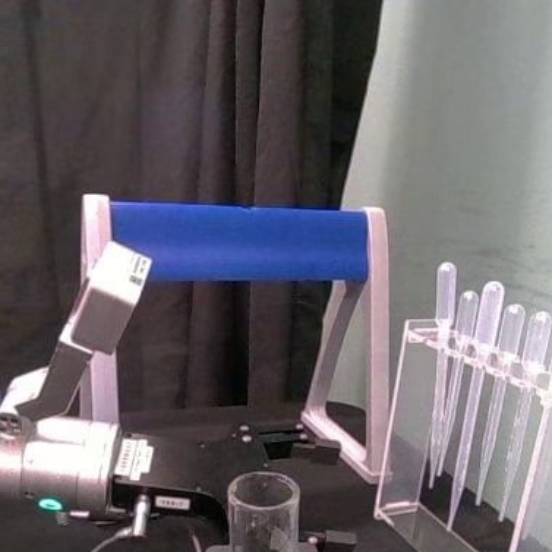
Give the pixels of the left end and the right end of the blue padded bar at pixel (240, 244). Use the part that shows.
(110, 236) and (369, 252)
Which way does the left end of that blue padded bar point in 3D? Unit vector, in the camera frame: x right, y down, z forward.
x=-0.91, y=-0.04, z=-0.42
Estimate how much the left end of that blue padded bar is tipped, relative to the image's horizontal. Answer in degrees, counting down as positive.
-3
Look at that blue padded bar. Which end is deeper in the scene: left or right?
Right.
